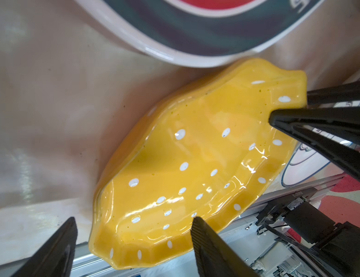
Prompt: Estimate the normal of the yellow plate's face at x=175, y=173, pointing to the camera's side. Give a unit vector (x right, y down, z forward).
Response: (0.54, 0.49, -0.68)

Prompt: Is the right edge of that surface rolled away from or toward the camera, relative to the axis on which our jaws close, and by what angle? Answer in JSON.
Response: {"direction": "away", "degrees": 19}

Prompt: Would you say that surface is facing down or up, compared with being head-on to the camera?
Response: Down

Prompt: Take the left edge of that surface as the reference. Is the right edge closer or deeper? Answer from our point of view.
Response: Deeper

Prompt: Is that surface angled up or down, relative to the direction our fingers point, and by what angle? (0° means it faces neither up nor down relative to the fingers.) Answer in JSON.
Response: {"direction": "down", "degrees": 4}

